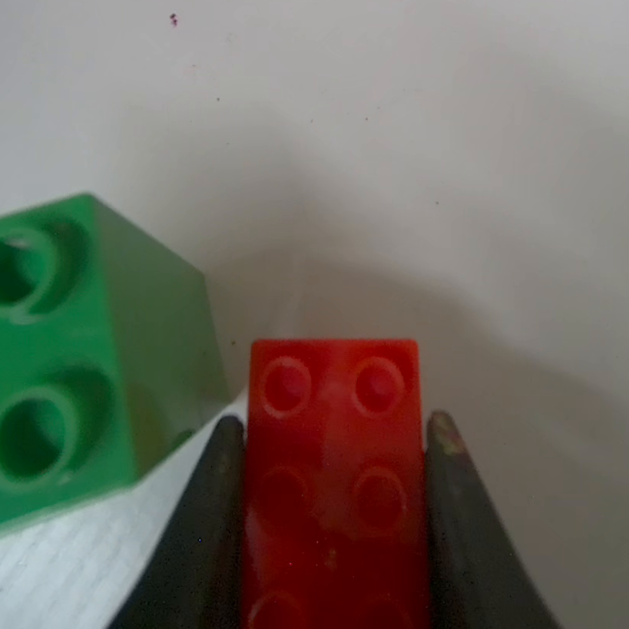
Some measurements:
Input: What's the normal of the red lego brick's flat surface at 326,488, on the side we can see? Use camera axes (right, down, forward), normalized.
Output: [-0.07, -0.07, -1.00]
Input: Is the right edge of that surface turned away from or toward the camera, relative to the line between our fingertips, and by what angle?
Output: 3° toward the camera.
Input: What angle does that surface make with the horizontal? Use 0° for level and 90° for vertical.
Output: 8°.
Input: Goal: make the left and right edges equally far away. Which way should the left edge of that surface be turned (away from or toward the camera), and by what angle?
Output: Turn it 3° toward the camera.
